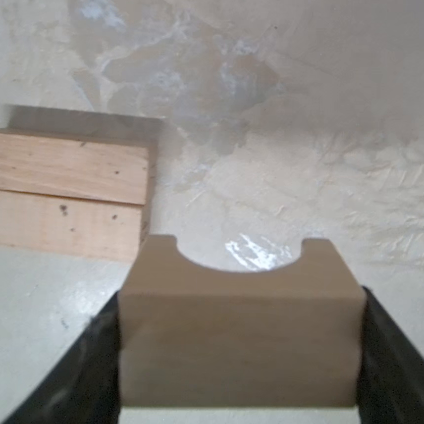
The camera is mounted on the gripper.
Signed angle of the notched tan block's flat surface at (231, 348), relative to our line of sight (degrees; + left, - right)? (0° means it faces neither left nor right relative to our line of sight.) 1
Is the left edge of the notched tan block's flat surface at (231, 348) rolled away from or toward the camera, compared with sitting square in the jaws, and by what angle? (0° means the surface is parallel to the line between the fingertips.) 0°
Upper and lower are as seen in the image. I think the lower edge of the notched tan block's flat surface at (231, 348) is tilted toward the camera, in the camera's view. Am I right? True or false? false
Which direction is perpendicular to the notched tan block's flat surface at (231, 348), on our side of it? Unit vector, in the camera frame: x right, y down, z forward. [-0.07, 0.33, -0.94]
